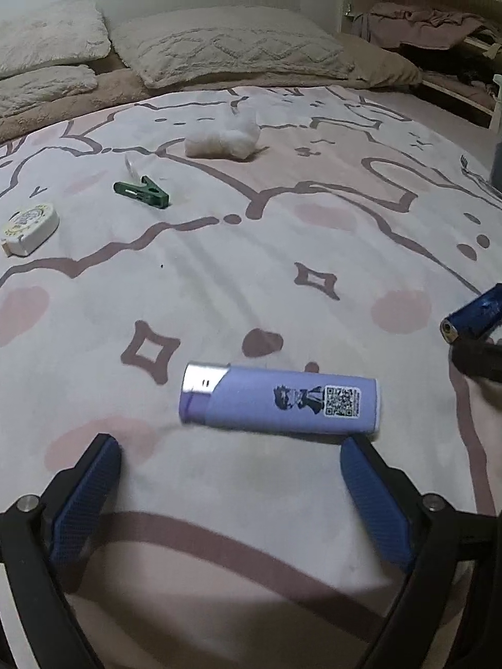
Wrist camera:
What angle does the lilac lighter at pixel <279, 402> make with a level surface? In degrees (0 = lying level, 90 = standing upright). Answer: 2°.
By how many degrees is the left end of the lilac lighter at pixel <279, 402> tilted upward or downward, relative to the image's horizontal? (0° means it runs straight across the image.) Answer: Upward by 5°.
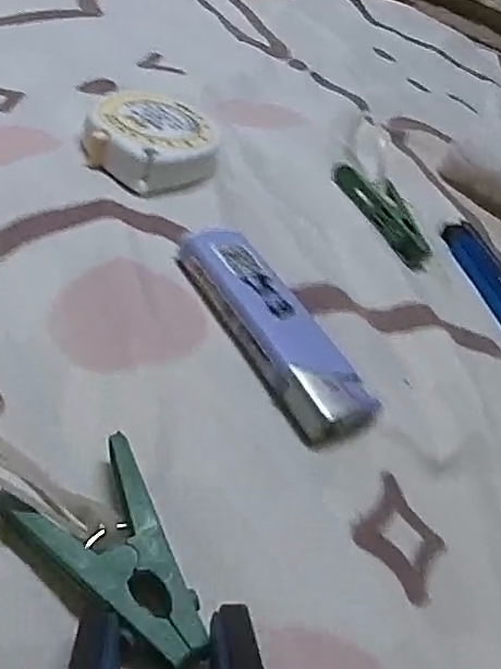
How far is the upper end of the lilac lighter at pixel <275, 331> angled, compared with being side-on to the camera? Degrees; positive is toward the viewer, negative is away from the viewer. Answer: -29
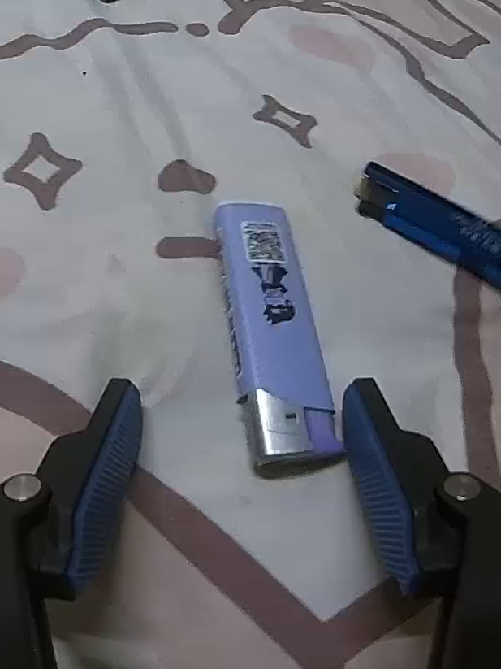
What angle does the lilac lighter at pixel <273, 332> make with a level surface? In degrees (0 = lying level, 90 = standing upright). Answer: 2°.
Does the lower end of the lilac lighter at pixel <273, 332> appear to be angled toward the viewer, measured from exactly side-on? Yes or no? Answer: Yes.
